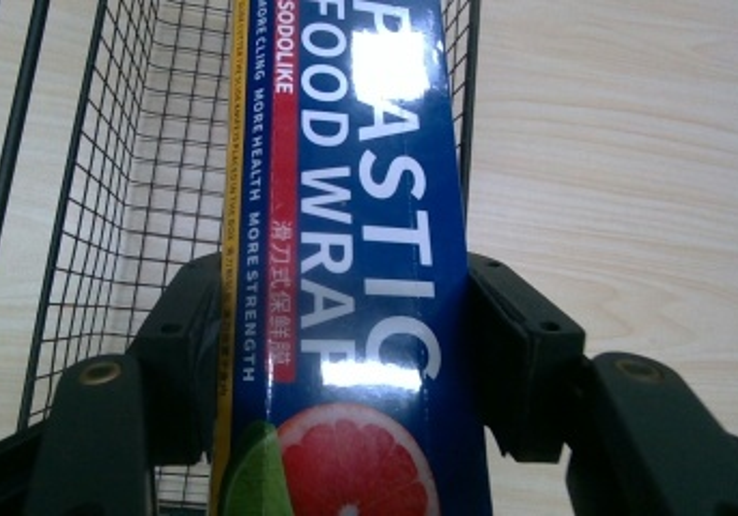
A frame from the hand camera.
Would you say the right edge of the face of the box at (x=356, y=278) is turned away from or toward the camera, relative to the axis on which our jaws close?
away from the camera
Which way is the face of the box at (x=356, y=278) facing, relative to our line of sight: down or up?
up
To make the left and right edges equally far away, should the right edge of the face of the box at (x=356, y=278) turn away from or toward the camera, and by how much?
turn it toward the camera by 16 deg
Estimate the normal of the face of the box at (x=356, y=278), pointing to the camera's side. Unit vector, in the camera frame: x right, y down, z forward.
x=0.29, y=-0.29, z=-0.91
